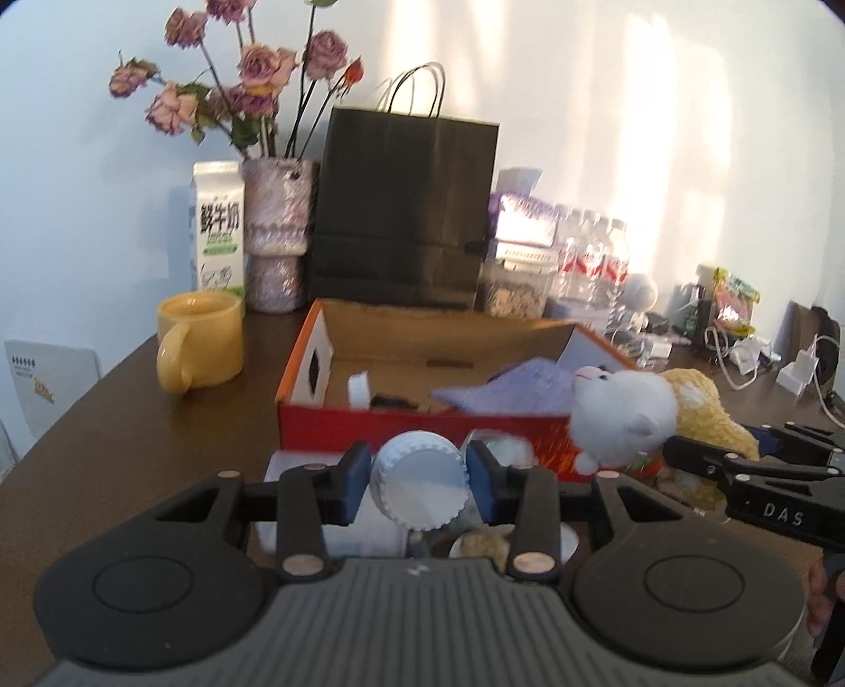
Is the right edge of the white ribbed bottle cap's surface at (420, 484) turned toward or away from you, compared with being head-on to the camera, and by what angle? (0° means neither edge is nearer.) Away from me by 6 deg
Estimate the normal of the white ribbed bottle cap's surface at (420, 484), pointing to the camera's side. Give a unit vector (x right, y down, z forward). x=0.11, y=0.00, z=-0.99
